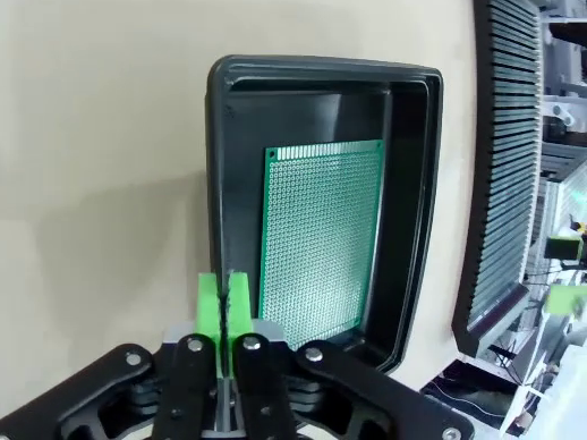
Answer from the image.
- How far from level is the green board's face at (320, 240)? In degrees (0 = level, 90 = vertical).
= 3°
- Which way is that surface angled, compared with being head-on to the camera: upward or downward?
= Downward
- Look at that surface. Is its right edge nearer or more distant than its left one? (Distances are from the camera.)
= More distant
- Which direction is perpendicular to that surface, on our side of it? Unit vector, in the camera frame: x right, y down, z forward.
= [0.60, 0.29, -0.75]
